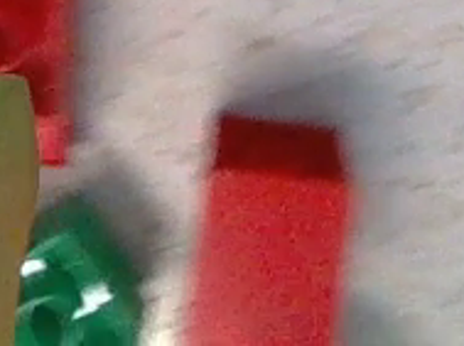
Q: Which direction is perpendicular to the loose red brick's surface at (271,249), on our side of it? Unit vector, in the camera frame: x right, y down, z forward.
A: [-0.02, 0.37, -0.93]
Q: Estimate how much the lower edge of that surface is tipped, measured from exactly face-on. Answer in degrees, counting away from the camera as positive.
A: 25
